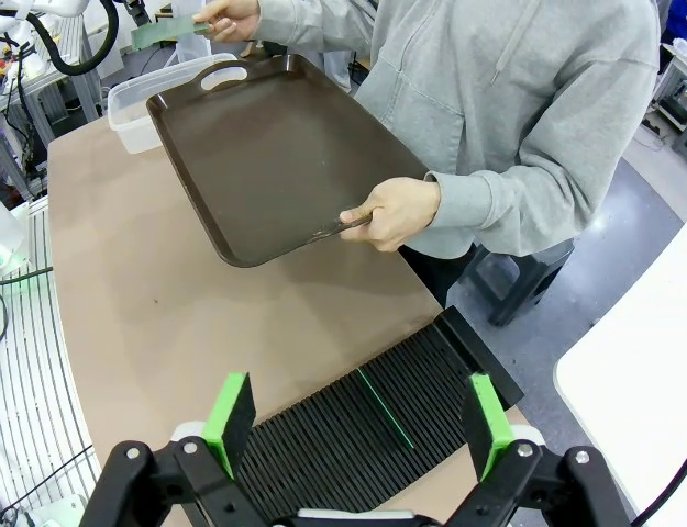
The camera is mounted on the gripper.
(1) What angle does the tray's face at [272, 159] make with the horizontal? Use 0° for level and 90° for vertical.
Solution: 5 deg
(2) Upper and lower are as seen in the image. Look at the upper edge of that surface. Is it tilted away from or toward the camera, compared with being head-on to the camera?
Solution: away
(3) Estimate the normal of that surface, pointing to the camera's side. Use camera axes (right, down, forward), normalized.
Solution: x=0.16, y=-0.56, z=-0.82
